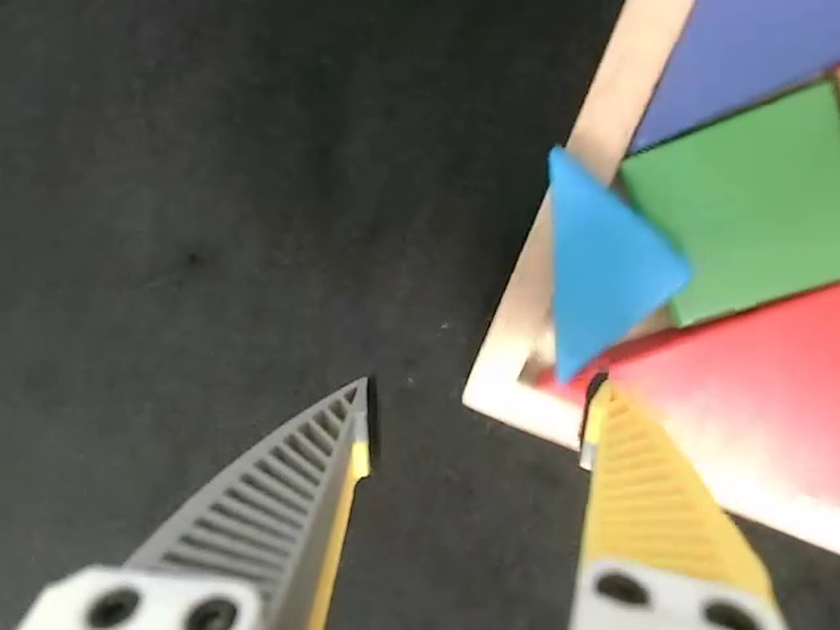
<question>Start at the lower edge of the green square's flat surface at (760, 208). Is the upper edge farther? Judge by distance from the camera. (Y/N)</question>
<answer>N</answer>
